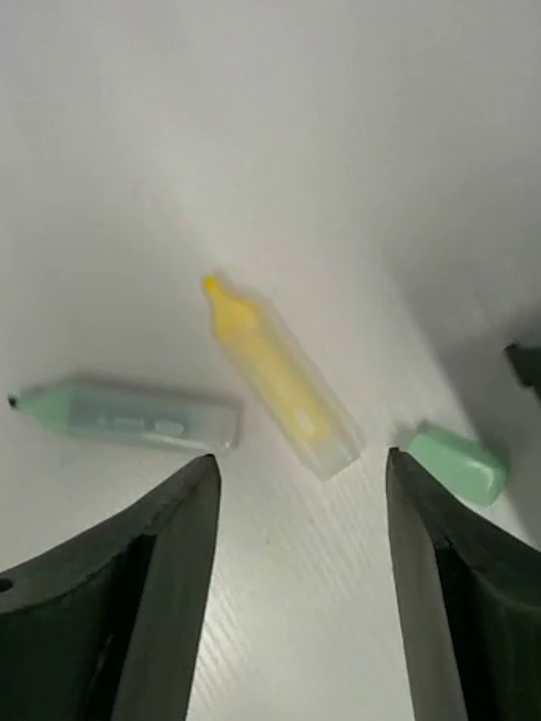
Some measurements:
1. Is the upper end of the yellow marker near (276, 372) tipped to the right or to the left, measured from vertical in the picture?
left
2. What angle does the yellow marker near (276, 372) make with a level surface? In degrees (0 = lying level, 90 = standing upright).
3 deg
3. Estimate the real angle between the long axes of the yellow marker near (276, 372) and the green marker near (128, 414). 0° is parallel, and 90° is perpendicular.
48 deg
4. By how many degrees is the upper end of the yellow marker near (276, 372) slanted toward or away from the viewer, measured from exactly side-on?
0 deg
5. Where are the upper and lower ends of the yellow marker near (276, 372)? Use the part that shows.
(207, 276) and (344, 466)
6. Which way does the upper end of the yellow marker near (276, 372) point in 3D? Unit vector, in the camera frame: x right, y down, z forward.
x=-0.58, y=-0.81, z=0.03
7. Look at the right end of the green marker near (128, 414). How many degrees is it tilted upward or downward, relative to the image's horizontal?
6 deg down
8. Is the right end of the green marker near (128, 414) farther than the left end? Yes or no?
no
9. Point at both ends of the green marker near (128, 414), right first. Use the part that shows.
(238, 427) and (8, 400)
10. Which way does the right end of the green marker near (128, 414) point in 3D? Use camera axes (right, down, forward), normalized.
x=0.99, y=0.11, z=-0.11
